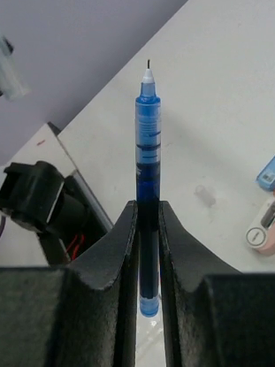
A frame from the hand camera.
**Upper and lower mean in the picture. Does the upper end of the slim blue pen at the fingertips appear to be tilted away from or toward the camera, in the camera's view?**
Toward the camera.

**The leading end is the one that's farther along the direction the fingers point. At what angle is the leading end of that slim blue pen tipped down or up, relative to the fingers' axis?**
63° up.

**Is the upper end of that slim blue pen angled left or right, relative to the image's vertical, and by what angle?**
0°.

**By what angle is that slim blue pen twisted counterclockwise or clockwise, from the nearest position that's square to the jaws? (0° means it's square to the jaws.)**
0°.

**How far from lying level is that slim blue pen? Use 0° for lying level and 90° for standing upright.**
47°.

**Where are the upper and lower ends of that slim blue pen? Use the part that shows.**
<147, 60> and <149, 316>

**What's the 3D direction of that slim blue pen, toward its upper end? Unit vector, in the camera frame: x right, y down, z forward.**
(-0.02, -0.89, -0.46)

